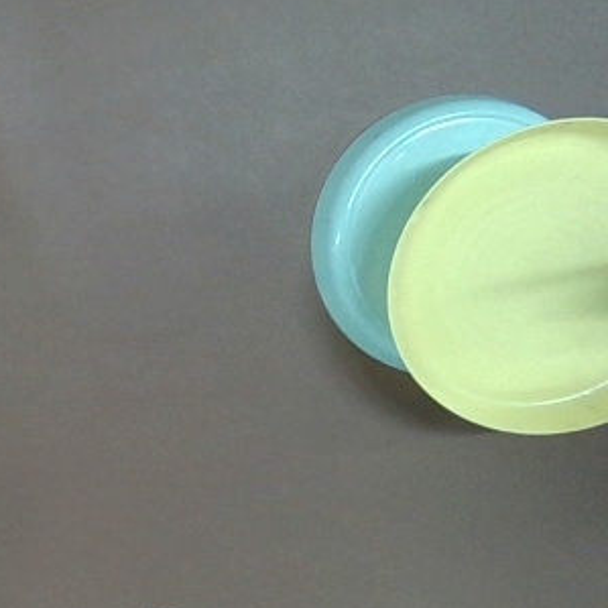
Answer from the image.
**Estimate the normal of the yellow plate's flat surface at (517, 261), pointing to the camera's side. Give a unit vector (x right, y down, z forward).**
[0.35, 0.25, -0.90]

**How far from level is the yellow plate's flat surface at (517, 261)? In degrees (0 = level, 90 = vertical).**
10°

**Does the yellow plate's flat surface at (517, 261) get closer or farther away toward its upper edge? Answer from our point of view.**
Closer

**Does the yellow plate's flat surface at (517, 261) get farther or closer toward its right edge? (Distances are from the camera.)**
Farther

